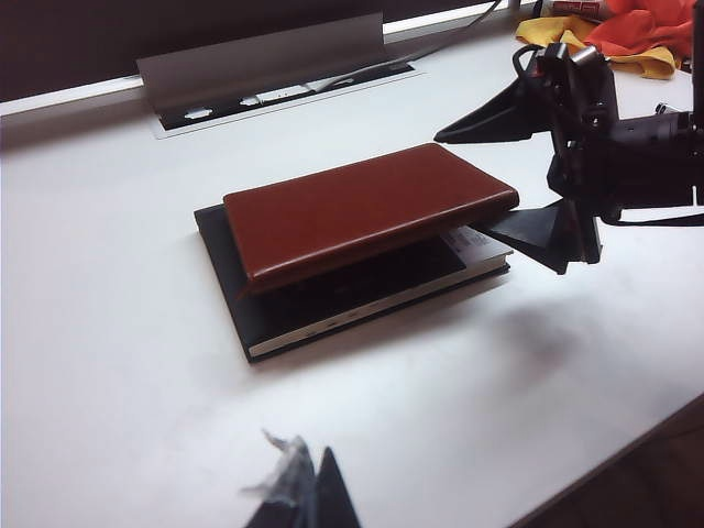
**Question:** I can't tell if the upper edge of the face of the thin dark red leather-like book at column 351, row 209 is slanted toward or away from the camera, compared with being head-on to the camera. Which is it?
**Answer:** Away

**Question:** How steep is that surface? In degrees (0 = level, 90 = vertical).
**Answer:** 7 deg

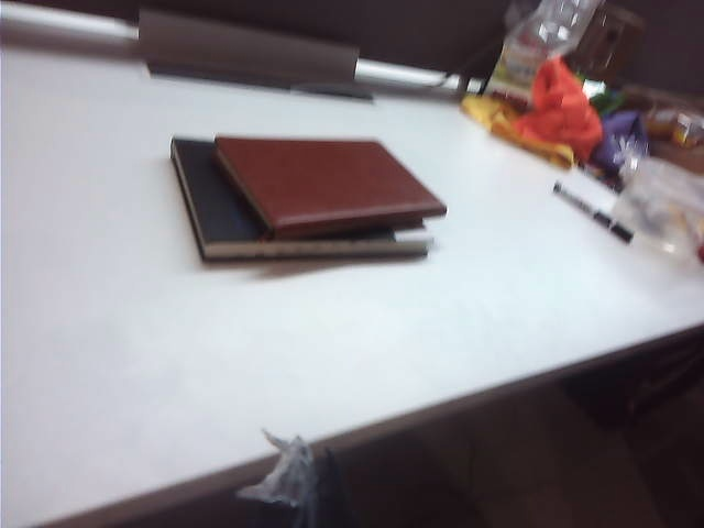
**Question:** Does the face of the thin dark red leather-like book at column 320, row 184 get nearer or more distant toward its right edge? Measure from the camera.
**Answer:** More distant

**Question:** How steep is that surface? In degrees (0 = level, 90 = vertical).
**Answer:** 1 deg

